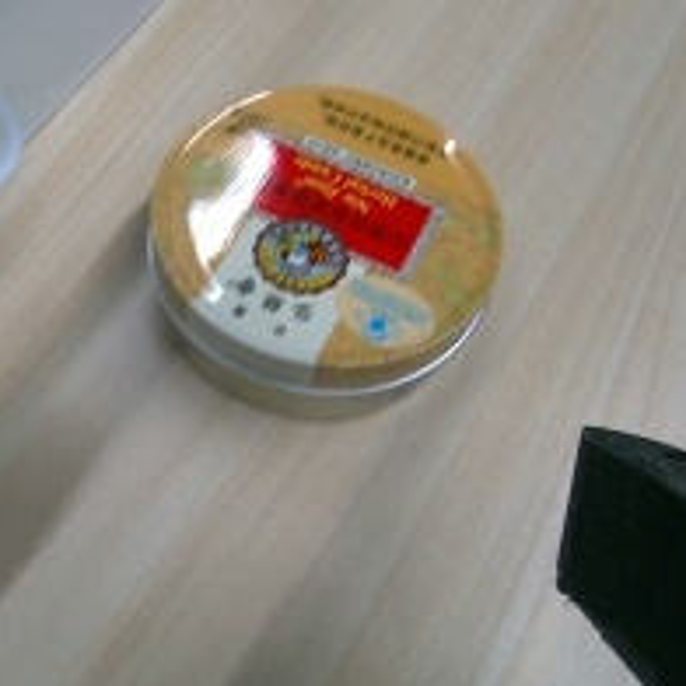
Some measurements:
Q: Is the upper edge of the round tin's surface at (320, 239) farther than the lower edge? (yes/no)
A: Yes.
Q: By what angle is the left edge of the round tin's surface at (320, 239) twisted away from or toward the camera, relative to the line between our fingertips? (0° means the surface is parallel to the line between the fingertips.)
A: 2 degrees toward.
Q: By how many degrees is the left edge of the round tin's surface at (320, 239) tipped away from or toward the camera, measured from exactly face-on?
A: 11 degrees toward.
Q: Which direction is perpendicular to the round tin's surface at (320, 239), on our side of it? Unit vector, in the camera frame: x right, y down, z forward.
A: [0.18, -0.49, -0.85]
